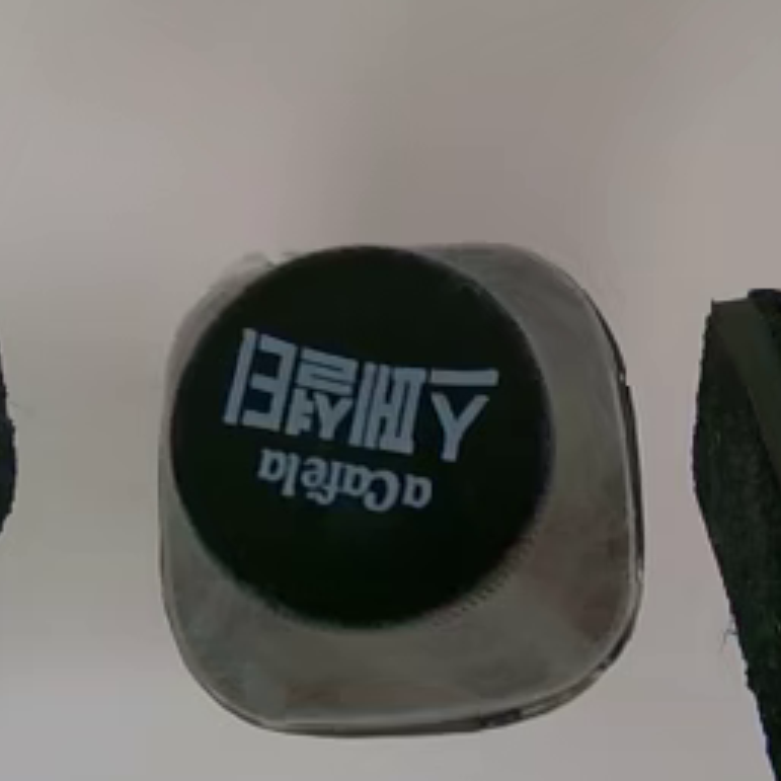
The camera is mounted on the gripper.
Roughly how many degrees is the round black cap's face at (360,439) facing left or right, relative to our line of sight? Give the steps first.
Normal (right, down, forward): x=-0.12, y=-0.17, z=-0.98
Result: 8 degrees left
